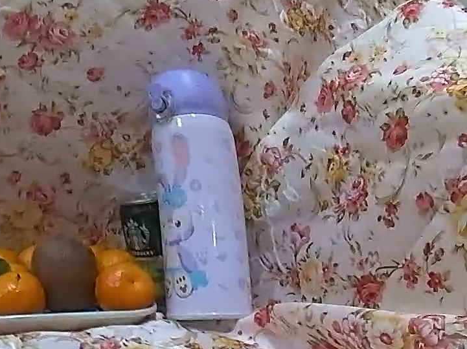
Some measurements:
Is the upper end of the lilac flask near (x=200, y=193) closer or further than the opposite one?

further

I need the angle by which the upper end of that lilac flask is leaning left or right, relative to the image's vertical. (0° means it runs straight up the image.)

6 deg left

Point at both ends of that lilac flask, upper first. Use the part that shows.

(x=182, y=68) and (x=209, y=321)

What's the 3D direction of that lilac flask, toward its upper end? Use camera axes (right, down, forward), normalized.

[-0.08, -0.96, 0.27]

